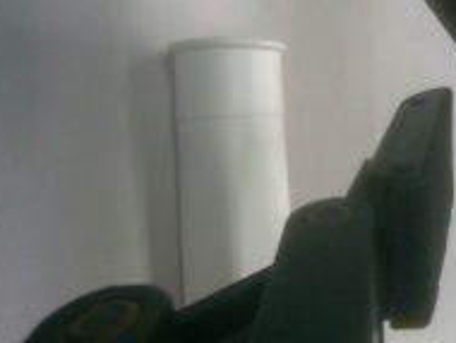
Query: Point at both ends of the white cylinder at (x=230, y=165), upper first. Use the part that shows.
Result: (x=221, y=41) and (x=240, y=294)
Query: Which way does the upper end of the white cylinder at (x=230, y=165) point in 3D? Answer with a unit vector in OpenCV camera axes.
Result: (-0.09, -0.99, -0.11)
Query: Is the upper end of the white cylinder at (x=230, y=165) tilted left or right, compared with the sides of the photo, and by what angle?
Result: 4 degrees left.
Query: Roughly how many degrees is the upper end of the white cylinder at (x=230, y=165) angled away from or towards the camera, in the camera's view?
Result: 6 degrees towards the camera.
